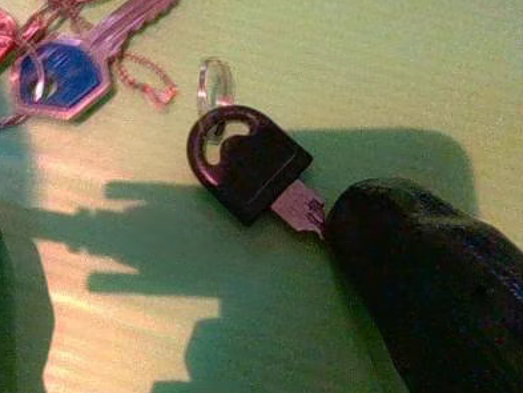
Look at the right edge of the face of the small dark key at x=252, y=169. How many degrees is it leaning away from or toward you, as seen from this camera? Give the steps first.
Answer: Normal (right, down, forward): (0.14, -0.28, -0.95)
Result: 7° away
